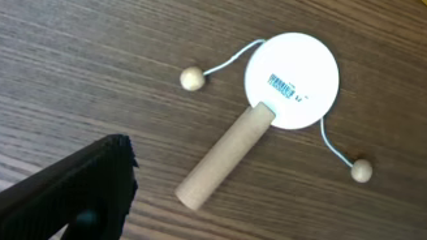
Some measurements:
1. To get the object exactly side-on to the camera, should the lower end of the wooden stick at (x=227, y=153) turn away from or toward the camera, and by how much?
Turn it toward the camera by 6°
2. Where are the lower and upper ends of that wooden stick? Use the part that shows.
(x=183, y=203) and (x=267, y=107)
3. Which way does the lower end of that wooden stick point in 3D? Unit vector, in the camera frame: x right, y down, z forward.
x=-0.66, y=0.75, z=0.06
